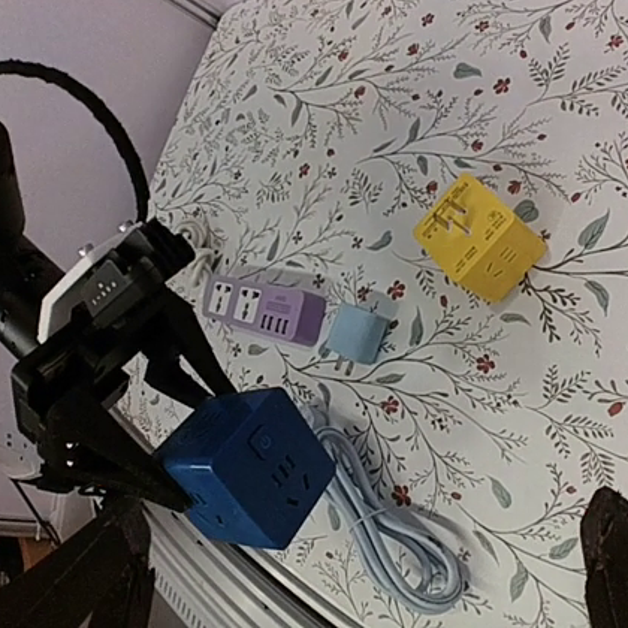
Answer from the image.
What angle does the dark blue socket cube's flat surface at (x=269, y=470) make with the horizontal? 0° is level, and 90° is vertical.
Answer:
86 deg.
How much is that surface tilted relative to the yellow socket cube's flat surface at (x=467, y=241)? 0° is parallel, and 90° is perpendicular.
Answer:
87 deg.
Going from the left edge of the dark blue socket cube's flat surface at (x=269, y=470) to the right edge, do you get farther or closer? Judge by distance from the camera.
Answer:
Farther.
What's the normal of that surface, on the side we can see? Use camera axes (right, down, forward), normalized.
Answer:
[0.67, -0.25, -0.70]
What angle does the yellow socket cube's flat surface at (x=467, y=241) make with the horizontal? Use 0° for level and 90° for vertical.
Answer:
3 deg.
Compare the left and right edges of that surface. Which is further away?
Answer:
The left edge.
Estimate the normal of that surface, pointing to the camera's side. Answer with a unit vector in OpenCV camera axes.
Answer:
[-0.71, -0.24, -0.67]
